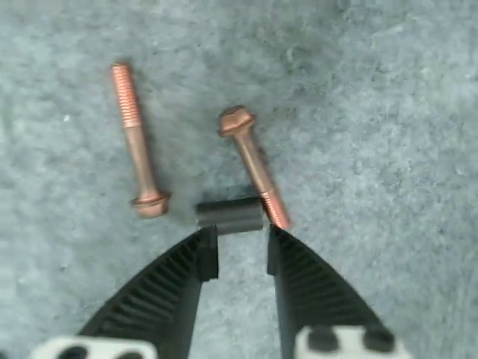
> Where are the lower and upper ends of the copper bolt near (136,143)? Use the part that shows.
(153,217) and (118,62)
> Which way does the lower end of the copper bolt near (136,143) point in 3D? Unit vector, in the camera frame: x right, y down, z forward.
[0.15, 0.96, 0.24]
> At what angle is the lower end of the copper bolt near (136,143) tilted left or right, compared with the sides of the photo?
Right by 13°
